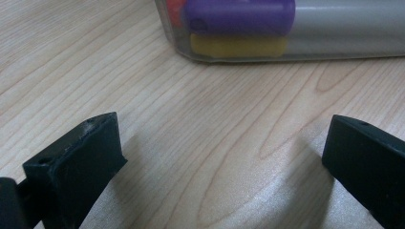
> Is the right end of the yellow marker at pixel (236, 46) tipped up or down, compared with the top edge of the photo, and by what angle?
2 deg down
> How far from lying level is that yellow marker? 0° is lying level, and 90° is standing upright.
2 deg
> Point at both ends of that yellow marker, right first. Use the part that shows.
(285, 48) and (190, 45)
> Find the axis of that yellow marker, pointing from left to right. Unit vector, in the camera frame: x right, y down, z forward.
x=1.00, y=0.03, z=0.04
